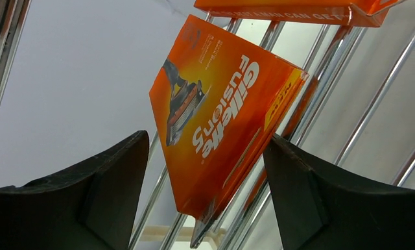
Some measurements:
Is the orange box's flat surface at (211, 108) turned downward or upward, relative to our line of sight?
up
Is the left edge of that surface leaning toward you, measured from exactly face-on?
no
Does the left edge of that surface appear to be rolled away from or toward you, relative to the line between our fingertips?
away
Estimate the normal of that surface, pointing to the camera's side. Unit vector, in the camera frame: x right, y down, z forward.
(-0.82, -0.29, -0.50)
